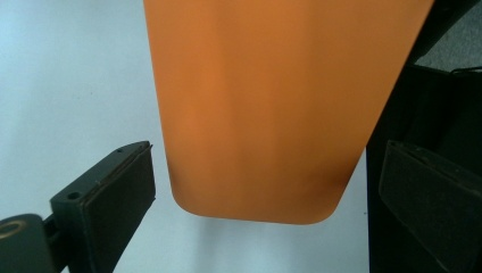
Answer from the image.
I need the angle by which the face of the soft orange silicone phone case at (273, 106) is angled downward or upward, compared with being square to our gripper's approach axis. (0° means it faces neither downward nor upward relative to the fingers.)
19 degrees down
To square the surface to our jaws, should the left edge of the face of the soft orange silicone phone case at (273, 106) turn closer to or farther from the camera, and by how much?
turn it 2 degrees closer to the camera
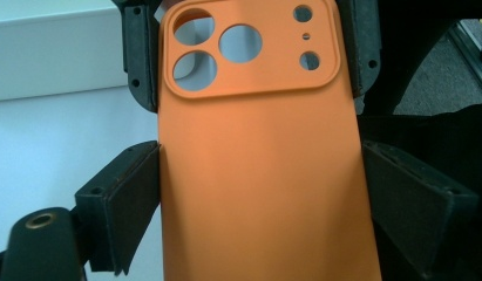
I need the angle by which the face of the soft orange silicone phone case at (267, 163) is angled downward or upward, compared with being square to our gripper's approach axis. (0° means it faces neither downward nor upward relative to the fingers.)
25 degrees up
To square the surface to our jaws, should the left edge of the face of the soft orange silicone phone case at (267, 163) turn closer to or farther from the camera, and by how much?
turn it 4 degrees closer to the camera
